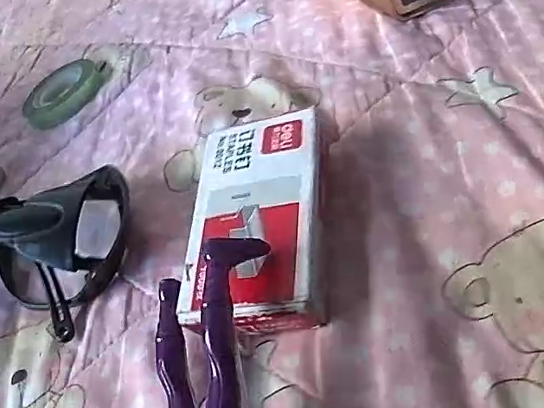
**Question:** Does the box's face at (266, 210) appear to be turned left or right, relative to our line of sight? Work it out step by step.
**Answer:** Normal (right, down, forward): [-0.34, -0.56, -0.76]
Result: Left

